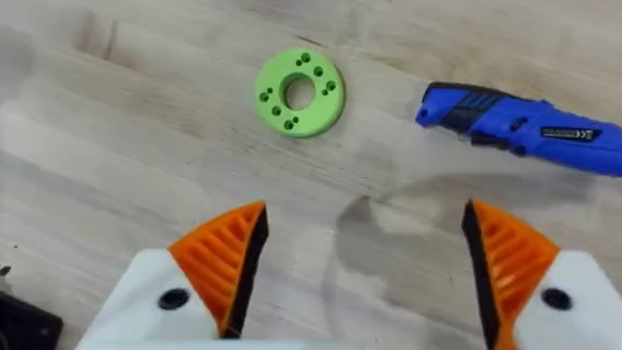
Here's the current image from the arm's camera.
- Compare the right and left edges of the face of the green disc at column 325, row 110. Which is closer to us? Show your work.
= Normal (right, down, forward): x=-0.22, y=-0.03, z=-0.97
Result: the right edge
